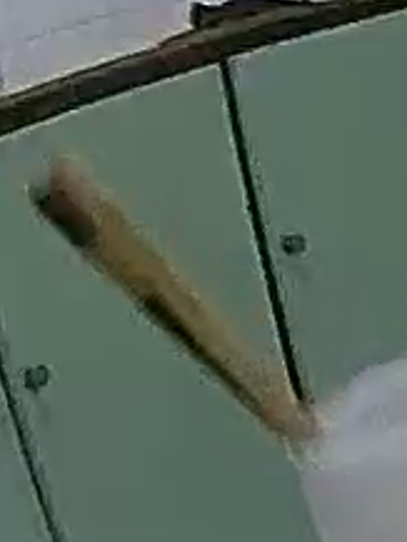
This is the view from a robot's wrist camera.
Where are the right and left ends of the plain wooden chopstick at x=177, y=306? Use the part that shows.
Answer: x=315, y=438 and x=42, y=172
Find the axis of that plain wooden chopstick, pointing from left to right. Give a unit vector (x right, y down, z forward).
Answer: [0.72, 0.69, 0.09]
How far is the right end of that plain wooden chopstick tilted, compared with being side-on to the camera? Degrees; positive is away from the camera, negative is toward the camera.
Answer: 5
